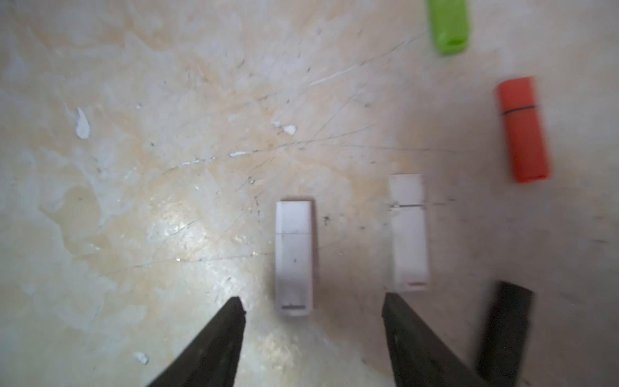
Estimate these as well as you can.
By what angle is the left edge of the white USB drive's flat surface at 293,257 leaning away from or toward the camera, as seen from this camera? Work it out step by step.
Normal (right, down, forward): (0.07, -0.03, -1.00)
Result: 0°.

